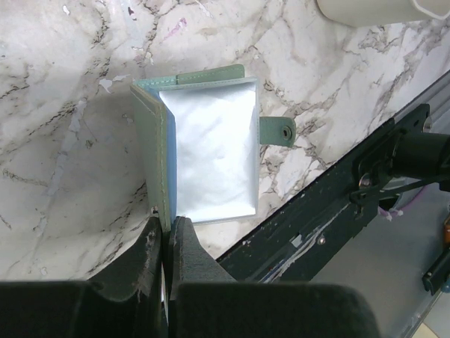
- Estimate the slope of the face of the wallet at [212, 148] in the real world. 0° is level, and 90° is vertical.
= 20 degrees
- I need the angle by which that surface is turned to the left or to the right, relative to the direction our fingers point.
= 18 degrees right
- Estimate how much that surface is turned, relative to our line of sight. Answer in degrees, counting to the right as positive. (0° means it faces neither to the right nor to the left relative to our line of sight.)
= 21
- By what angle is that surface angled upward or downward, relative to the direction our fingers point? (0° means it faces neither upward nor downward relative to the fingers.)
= 30 degrees up
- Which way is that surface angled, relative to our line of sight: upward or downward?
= Down
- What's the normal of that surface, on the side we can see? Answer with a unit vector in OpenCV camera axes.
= x=0.38, y=0.29, z=-0.88
